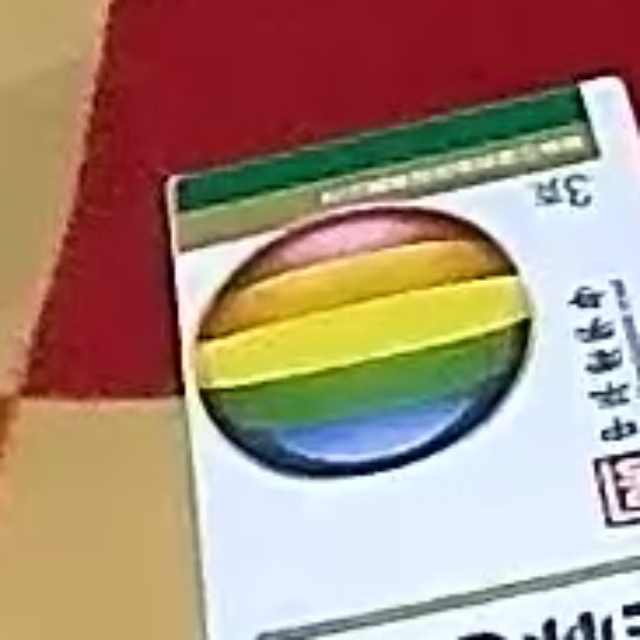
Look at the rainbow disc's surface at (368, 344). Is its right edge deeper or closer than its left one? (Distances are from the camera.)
Closer.
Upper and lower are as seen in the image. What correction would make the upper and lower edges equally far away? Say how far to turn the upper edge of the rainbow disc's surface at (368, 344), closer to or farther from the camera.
Turn it 39 degrees closer to the camera.
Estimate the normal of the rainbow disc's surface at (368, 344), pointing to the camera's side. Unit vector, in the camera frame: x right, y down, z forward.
[-0.19, -0.63, -0.75]
